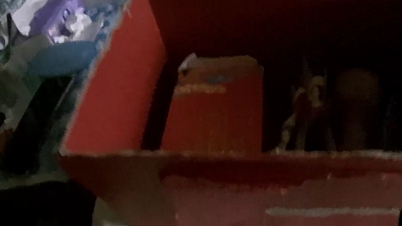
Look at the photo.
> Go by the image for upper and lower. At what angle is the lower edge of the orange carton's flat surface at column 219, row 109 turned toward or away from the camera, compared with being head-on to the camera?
toward by 40°
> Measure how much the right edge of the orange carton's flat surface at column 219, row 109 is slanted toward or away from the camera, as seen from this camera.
toward by 9°
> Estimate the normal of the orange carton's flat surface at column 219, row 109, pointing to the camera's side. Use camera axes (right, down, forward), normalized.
x=-0.17, y=-0.63, z=-0.76
